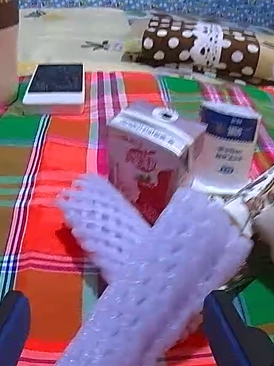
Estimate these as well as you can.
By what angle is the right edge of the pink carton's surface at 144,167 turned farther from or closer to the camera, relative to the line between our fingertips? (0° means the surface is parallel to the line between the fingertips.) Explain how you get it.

Normal (right, down, forward): (-0.52, 0.57, -0.63)
Line between the fingertips: (1.00, 0.01, 0.06)
Result: 34° closer to the camera

